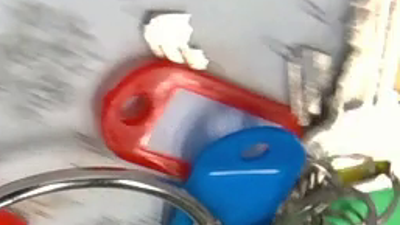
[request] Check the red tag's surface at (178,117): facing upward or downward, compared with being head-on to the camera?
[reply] down
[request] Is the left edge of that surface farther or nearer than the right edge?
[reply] nearer
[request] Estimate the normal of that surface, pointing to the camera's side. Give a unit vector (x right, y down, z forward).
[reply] x=0.46, y=0.39, z=-0.80
